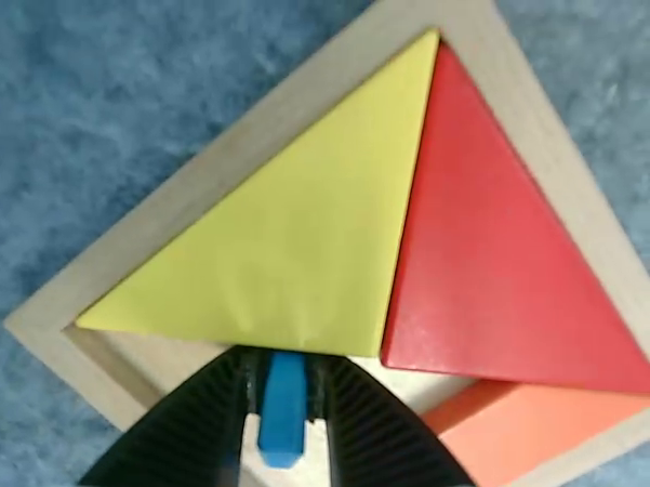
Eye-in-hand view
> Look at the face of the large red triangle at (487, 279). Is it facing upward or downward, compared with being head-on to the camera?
downward
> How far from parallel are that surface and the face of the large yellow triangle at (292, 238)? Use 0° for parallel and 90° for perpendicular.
2°
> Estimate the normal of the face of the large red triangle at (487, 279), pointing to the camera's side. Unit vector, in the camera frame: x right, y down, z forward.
x=-0.01, y=0.30, z=-0.96
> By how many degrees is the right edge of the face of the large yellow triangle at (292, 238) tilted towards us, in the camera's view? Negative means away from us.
5
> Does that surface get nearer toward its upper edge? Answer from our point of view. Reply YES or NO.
YES
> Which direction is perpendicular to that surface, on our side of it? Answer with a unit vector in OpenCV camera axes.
x=-0.03, y=0.31, z=-0.95
